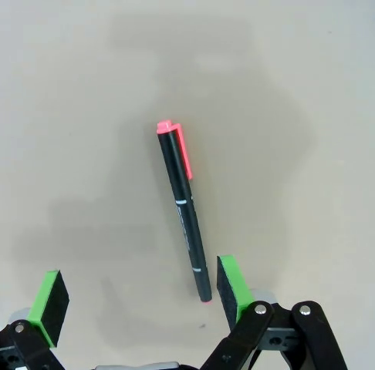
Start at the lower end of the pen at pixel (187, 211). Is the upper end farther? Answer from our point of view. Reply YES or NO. NO
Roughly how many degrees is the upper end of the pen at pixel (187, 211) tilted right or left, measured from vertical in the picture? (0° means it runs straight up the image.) Left by 12 deg.
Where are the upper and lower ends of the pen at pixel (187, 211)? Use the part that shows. (165, 120) and (205, 302)
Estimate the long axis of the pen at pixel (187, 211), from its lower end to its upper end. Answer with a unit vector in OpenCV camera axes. x=-0.20, y=-0.91, z=-0.35
